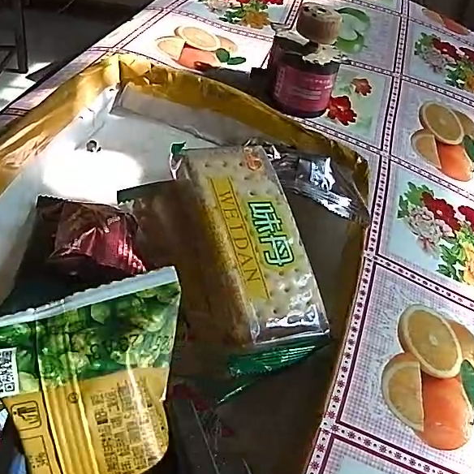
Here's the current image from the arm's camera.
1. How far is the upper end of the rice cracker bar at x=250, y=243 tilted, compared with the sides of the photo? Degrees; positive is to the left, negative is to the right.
19
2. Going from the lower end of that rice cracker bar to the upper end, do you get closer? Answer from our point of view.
no
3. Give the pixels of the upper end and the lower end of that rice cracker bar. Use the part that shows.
x=213, y=139 and x=283, y=348
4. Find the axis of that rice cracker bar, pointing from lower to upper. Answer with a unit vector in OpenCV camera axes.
(-0.30, -0.90, 0.32)
